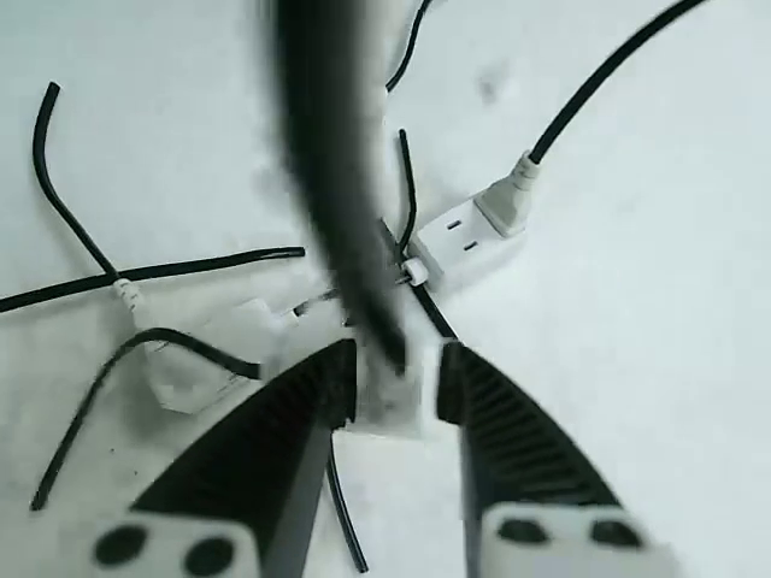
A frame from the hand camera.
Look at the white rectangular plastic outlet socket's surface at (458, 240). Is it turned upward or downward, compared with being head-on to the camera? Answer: up
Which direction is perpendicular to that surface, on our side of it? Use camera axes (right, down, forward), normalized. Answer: (0.07, -0.35, -0.93)
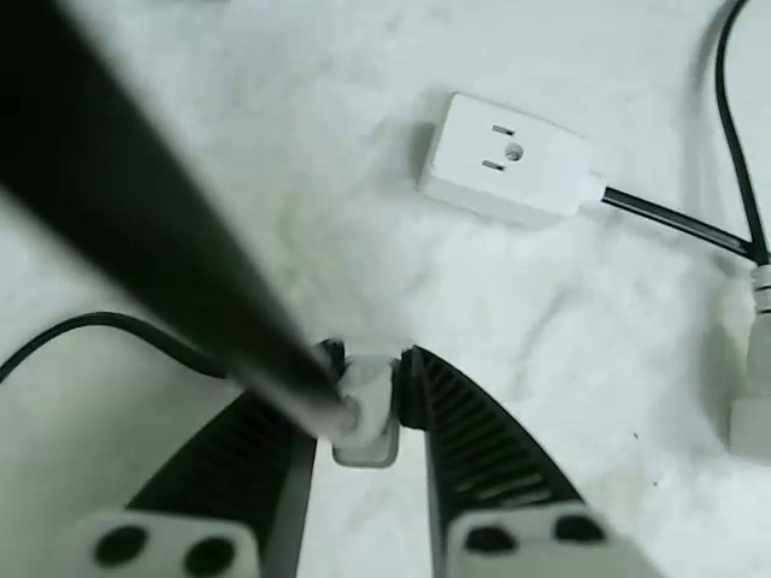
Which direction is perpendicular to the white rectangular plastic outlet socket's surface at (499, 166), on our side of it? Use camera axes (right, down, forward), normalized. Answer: (0.06, -0.16, -0.98)
